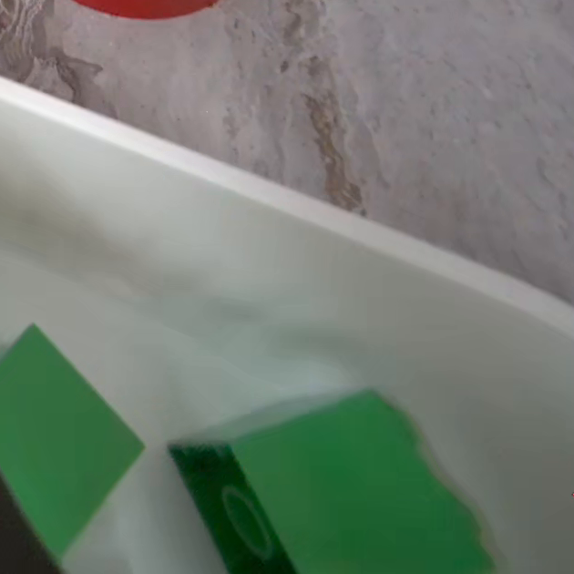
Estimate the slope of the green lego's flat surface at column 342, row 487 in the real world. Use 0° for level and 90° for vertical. 1 deg
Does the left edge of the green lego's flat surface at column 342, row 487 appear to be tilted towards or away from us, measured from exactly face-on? Towards
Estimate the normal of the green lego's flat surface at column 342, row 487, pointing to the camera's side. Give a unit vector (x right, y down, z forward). [0.49, -0.26, -0.83]
